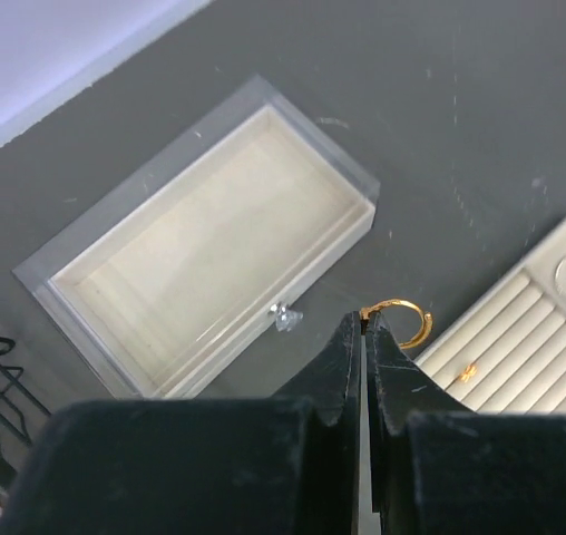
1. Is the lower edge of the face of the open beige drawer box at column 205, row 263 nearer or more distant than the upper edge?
Nearer
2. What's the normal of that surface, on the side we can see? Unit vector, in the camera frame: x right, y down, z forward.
[-0.13, -0.22, -0.97]
